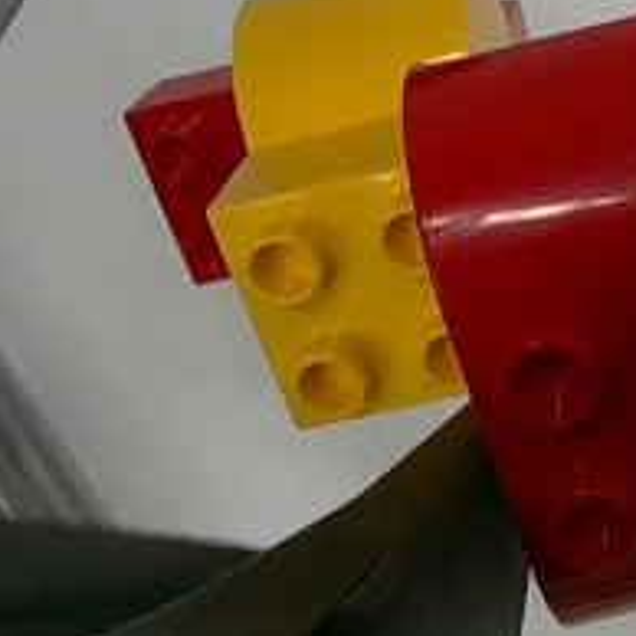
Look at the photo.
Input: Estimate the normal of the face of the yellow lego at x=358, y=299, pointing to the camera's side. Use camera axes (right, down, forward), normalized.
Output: x=-0.26, y=0.46, z=-0.85
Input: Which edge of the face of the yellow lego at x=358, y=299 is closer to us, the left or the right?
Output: Right.
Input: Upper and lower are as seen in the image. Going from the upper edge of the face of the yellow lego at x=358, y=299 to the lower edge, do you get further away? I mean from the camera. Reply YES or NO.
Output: YES
